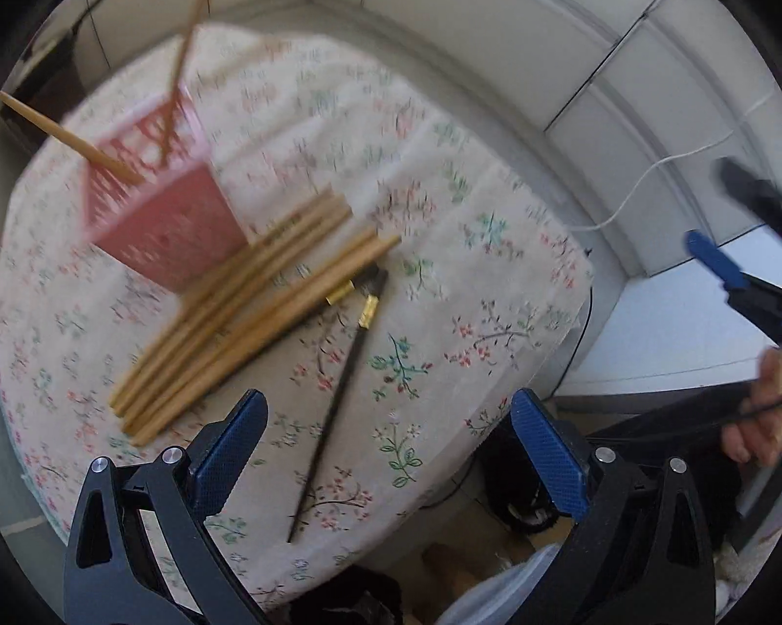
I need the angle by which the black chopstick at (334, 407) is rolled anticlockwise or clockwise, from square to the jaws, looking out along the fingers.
21 deg clockwise
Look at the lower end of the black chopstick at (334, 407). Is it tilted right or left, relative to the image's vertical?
left
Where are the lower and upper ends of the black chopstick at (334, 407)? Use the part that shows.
(288, 542) and (384, 270)
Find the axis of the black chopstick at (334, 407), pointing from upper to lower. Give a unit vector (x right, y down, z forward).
(-0.32, 0.91, -0.25)
